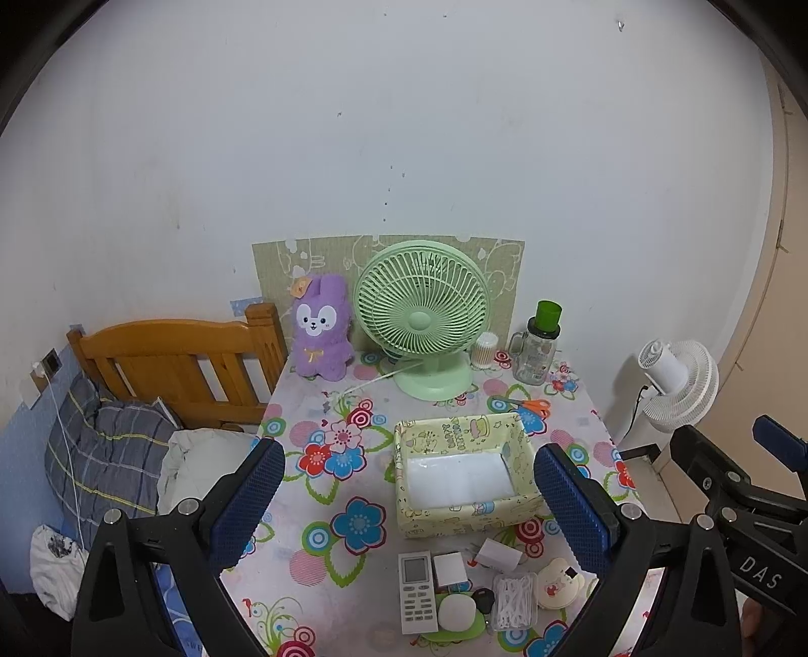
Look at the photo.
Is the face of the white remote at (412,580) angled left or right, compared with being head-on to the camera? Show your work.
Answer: Normal (right, down, forward): x=-0.17, y=-0.88, z=-0.44
Result: left
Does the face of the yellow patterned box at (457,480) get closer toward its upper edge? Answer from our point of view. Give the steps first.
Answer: Normal (right, down, forward): x=0.00, y=-0.83, z=-0.56
Result: no
